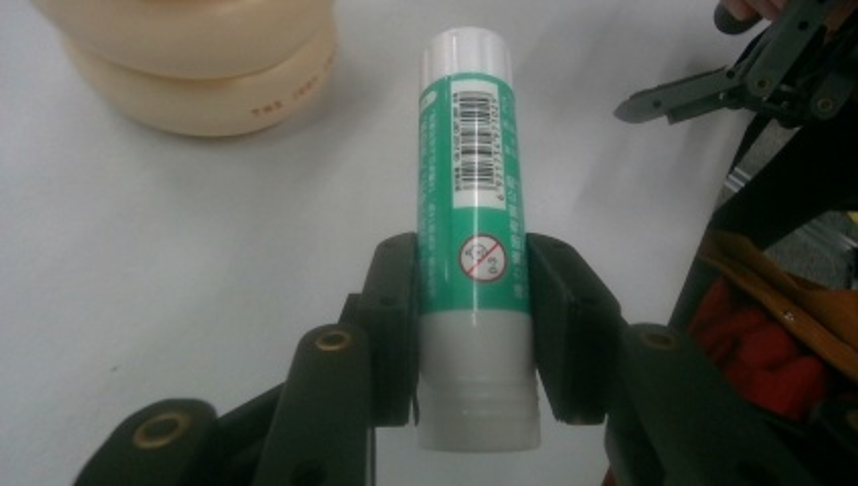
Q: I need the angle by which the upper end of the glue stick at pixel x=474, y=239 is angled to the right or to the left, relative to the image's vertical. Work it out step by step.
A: Ends: upper x=471, y=28; lower x=476, y=451
Result: 1 degree left
